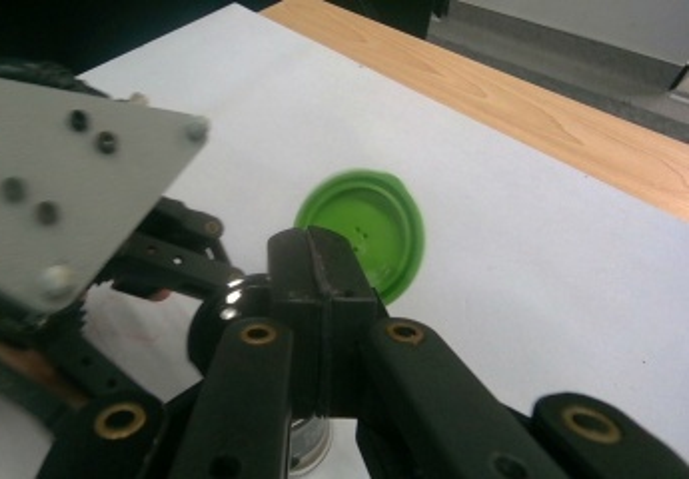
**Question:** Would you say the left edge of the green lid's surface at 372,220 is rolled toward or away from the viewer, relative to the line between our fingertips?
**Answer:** Away from the viewer

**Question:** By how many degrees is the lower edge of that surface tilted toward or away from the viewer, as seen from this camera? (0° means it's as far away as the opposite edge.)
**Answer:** 4 degrees away from the viewer

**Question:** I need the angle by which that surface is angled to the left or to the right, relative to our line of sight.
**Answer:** 18 degrees to the left

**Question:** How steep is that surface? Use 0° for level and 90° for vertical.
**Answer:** 48 degrees

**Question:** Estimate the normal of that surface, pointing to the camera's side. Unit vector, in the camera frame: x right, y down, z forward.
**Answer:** [-0.36, 0.10, -0.93]

